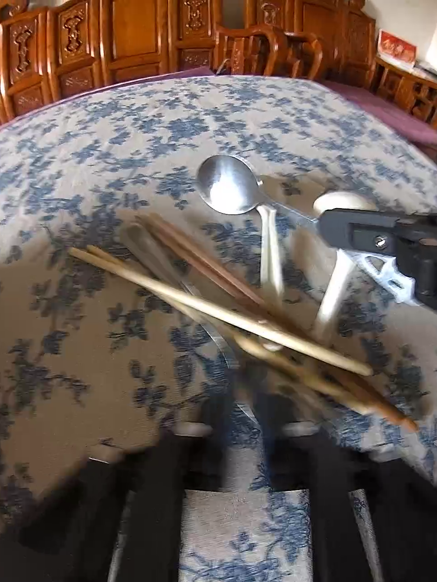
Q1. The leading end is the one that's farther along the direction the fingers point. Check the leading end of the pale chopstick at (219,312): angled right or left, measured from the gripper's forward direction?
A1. left

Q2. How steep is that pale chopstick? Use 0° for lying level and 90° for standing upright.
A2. 4°

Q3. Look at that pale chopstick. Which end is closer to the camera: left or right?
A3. right

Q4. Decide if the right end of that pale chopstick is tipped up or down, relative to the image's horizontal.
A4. down

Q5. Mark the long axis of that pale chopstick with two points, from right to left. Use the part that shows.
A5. (372,373) and (69,248)

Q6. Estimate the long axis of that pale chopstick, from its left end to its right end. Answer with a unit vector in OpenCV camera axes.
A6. x=0.89, y=0.35, z=-0.29

